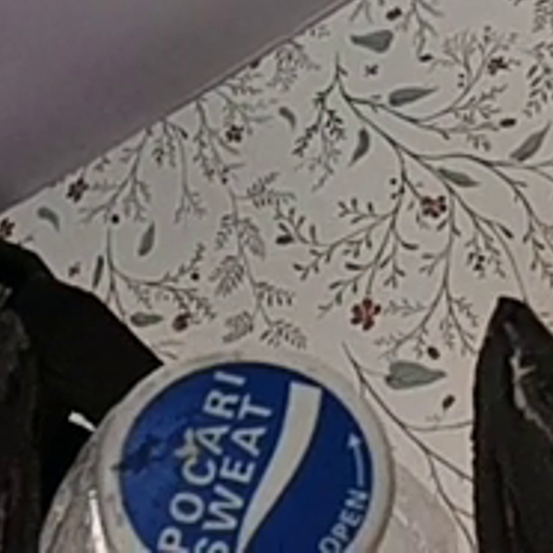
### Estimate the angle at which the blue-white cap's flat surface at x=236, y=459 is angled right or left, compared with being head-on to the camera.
1 degree right

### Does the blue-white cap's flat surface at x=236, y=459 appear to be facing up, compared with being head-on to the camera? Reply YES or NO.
YES

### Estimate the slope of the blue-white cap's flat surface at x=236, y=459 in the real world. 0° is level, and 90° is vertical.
27 degrees

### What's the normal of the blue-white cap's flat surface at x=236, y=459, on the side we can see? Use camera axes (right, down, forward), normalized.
[0.05, -0.37, -0.93]

